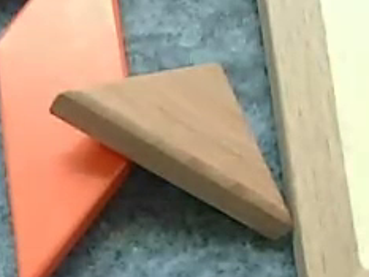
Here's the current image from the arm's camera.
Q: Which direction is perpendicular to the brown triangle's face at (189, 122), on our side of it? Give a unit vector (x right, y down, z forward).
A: x=0.47, y=-0.49, z=-0.73
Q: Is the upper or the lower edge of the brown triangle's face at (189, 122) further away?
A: the upper edge
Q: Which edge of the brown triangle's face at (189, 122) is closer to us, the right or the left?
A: the left edge
